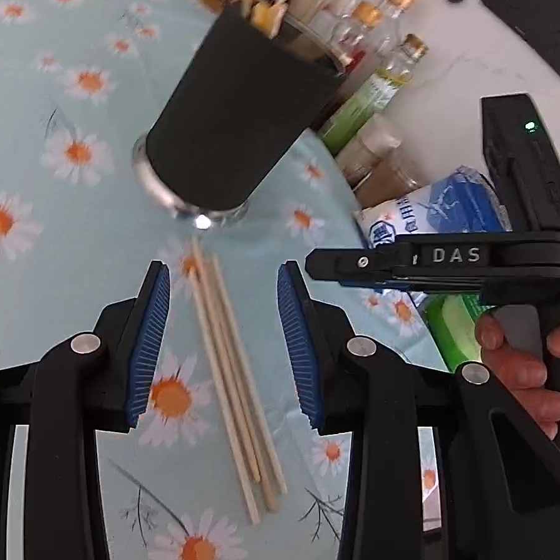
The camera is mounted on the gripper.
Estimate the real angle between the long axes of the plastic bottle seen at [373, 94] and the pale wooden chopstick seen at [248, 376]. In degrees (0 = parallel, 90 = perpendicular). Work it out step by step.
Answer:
Ends: upper [421, 40]; lower [325, 147]
Axis, lower to upper (right, down, forward): [0.62, -0.52, -0.59]
Other ends: upper [213, 255]; lower [284, 494]
Other axis, lower to upper: [-0.32, -0.88, 0.36]
Result: 88 degrees
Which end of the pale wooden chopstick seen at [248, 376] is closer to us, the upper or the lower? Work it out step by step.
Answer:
Ends: lower [284, 494]; upper [213, 255]
Axis, upper to lower (right, down, forward): [0.32, 0.88, -0.36]
Result: the lower end
